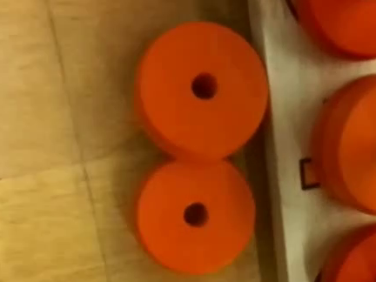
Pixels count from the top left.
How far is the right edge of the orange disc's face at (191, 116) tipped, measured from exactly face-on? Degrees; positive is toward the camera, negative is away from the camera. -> -13
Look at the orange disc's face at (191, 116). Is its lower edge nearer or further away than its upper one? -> nearer
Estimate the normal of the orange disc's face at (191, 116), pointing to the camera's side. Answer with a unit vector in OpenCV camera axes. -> (0.21, -0.17, -0.96)
